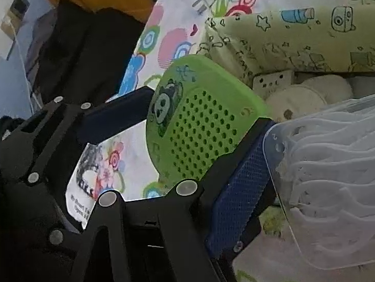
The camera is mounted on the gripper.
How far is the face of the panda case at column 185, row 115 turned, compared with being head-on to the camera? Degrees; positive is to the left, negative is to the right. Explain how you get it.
Normal (right, down, forward): [-0.75, -0.08, -0.66]
Result: 49
